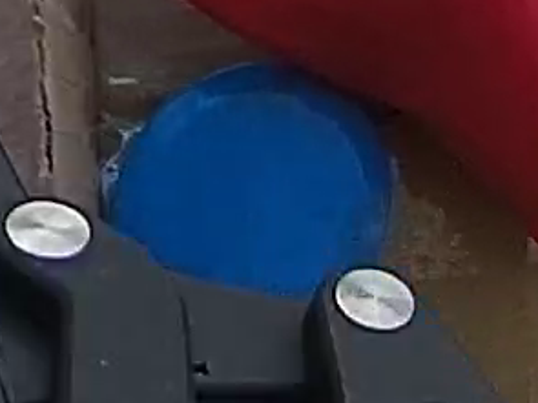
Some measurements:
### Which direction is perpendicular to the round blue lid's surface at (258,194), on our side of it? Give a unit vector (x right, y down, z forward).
[0.09, 0.05, -0.99]

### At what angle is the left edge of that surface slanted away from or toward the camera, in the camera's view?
5 degrees toward

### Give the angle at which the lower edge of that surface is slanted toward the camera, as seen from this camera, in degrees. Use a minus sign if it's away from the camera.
-2

